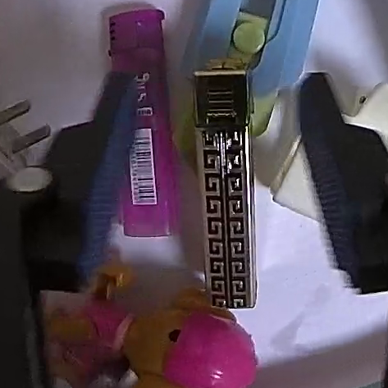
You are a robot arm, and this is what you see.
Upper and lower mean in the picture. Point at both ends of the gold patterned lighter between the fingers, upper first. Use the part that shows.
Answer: (214, 59) and (236, 308)
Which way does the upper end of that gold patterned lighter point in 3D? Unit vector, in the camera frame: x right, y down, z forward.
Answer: (-0.09, -0.94, -0.34)
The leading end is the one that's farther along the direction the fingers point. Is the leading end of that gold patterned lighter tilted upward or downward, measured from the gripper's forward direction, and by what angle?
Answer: up by 68 degrees
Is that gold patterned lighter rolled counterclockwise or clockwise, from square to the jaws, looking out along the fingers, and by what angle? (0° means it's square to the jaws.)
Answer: CCW by 5 degrees
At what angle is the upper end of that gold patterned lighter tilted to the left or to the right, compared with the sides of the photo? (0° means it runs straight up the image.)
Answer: left by 5 degrees
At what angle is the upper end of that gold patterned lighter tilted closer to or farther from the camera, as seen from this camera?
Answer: closer by 20 degrees
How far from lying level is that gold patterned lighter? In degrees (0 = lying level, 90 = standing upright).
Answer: 13 degrees
